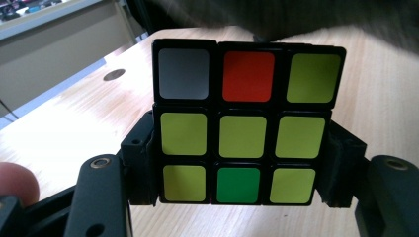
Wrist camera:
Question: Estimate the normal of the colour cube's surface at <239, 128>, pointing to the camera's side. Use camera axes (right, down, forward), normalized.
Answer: [-0.02, 0.27, -0.96]

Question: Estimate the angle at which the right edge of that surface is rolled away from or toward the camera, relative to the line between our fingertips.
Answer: toward the camera by 1°

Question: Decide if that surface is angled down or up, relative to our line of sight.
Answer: down

